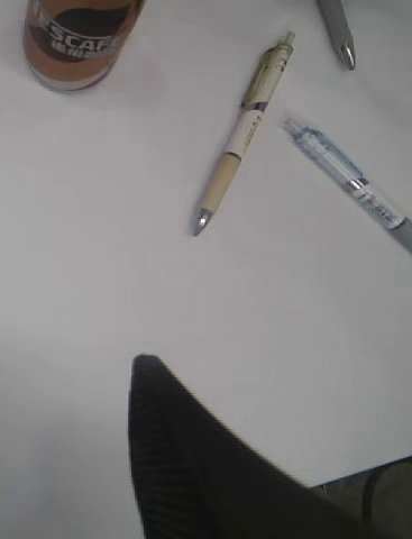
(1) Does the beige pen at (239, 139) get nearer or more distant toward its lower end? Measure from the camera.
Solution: Nearer
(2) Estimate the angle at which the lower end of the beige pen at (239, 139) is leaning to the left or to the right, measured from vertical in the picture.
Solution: 24° left
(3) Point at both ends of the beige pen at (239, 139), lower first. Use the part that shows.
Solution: (196, 235) and (288, 31)
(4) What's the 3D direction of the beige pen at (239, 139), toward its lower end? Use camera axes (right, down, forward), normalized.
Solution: [-0.38, 0.88, -0.28]
